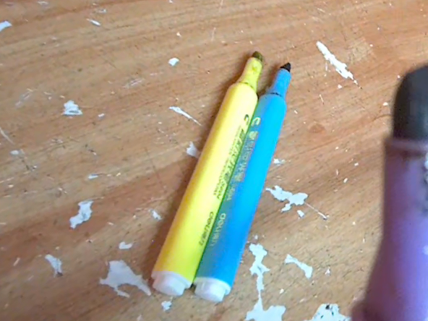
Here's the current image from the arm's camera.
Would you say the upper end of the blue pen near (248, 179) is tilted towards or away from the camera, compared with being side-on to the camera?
away
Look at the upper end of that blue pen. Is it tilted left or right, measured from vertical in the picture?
right
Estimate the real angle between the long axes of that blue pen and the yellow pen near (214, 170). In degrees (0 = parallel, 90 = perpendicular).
1°
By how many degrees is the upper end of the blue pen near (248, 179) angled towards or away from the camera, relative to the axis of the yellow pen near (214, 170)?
0°
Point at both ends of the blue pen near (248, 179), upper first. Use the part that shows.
(287, 62) and (208, 300)
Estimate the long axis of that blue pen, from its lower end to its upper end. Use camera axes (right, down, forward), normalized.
[0.32, -0.83, 0.46]
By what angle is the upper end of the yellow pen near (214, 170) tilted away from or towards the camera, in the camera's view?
27° away
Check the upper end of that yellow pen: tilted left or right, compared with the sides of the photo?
right
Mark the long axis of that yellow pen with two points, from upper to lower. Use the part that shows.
(259, 53) and (165, 294)
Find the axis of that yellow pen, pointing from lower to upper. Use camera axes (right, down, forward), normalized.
[0.33, -0.83, 0.45]
